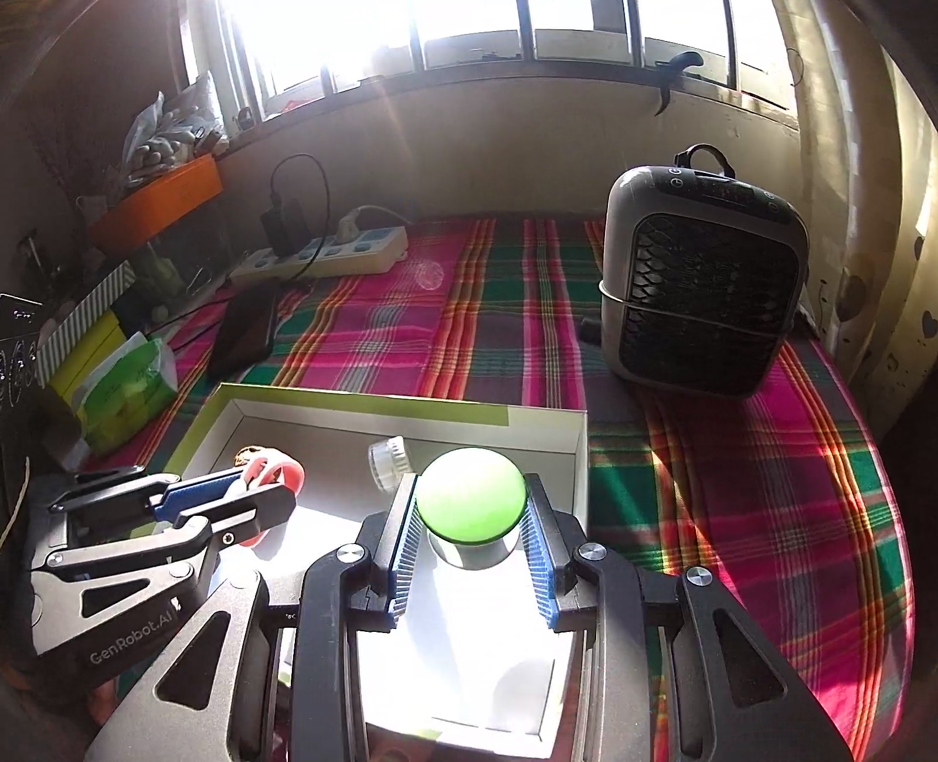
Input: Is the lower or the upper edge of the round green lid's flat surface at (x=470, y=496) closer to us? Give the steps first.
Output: Normal (right, down, forward): [-0.04, -0.73, -0.68]
Result: The lower edge.
